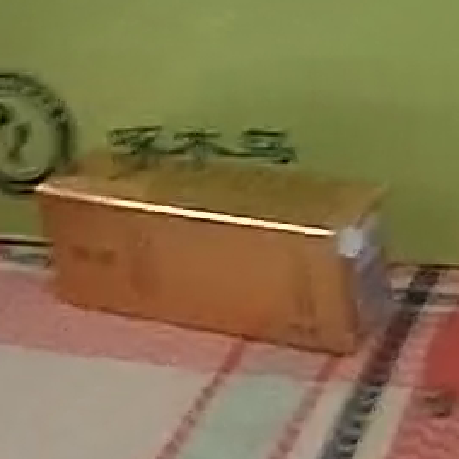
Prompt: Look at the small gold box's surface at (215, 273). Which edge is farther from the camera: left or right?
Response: left

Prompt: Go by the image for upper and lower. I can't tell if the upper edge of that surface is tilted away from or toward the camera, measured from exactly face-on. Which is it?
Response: toward

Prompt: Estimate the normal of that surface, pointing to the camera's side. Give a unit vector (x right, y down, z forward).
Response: [-0.49, 0.32, -0.81]

